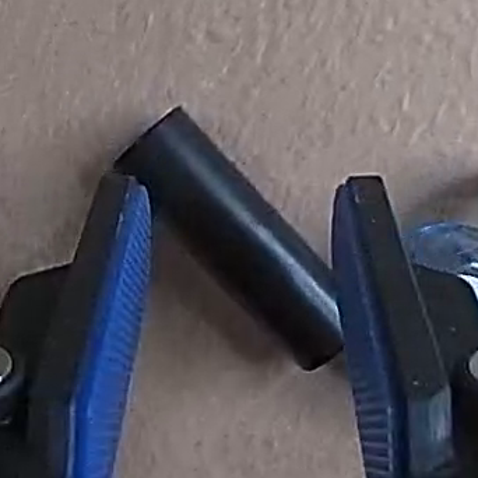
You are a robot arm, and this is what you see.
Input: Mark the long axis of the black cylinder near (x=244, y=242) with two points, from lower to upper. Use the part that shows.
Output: (x=341, y=353) and (x=148, y=128)
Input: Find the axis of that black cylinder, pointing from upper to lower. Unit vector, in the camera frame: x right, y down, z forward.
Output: [0.64, 0.76, 0.10]
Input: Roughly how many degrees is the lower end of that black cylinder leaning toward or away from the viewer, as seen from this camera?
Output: Away from the viewer by 6°
